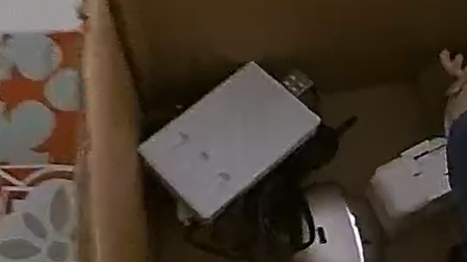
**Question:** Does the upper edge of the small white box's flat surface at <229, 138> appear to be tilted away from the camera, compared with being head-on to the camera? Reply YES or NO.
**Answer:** YES

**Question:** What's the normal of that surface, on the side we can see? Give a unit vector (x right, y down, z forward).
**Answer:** x=0.05, y=-0.42, z=-0.91

